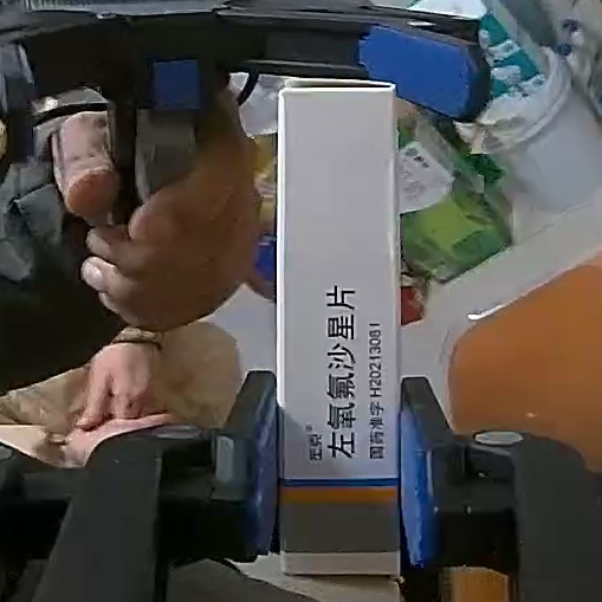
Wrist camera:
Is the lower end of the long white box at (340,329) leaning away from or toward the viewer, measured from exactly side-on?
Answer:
Toward the viewer
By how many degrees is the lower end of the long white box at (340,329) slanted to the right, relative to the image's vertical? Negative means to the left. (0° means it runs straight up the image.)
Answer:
-1
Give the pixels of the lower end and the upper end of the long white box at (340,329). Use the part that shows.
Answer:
(338,574) and (342,82)
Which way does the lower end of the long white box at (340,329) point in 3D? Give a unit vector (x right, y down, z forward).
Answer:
[-0.02, 0.98, -0.20]
